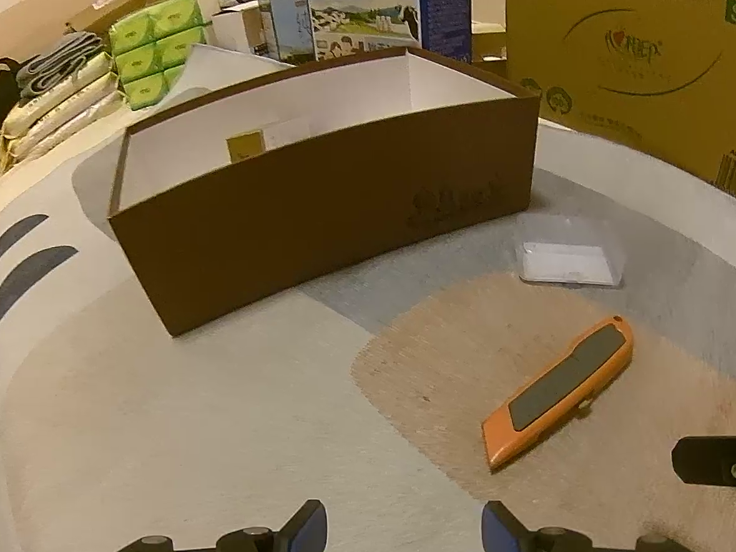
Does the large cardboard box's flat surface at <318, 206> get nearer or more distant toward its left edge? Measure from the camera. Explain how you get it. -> Normal (right, down, forward): x=0.39, y=0.55, z=-0.74
Result: nearer
